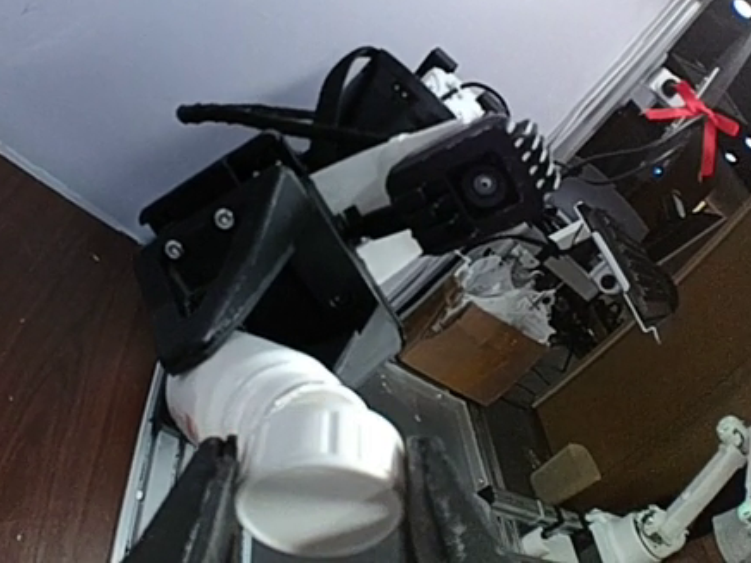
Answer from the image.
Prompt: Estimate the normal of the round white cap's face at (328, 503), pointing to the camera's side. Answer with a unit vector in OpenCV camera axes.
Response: x=0.06, y=0.51, z=-0.86

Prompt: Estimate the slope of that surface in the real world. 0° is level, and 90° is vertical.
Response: 87°

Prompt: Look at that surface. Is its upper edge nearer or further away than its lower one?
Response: nearer

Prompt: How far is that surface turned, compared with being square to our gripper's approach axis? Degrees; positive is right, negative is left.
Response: -2

